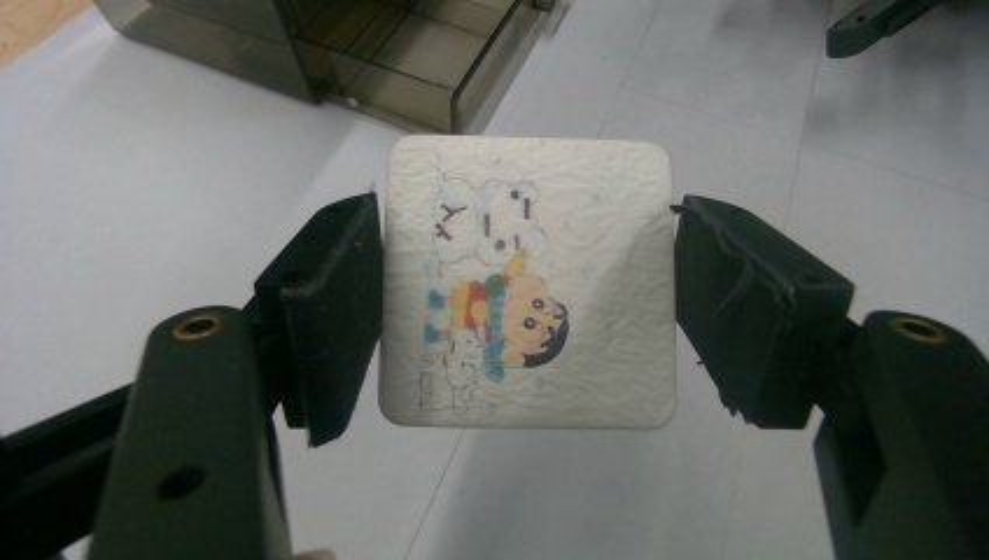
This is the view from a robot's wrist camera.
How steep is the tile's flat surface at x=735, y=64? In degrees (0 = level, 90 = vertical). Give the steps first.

Normal (right, down, forward): (0.02, -0.48, -0.88)
Up: (0.01, -0.48, -0.88)
Result: 1°.

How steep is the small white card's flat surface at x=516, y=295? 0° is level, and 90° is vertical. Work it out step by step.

Normal (right, down, forward): (0.01, -0.12, -0.99)
Up: (0.01, -0.48, -0.88)
Result: 22°.

